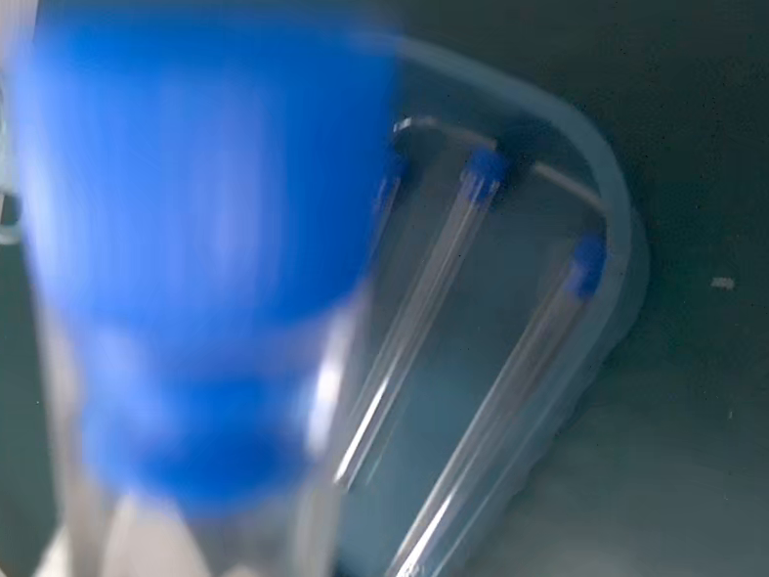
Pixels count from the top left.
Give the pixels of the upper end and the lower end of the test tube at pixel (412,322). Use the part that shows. (496,150) and (333,485)
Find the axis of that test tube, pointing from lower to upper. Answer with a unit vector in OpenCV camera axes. x=0.42, y=-0.89, z=-0.16
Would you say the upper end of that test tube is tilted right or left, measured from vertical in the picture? right
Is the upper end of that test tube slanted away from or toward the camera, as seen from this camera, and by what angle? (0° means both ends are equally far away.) toward by 11°
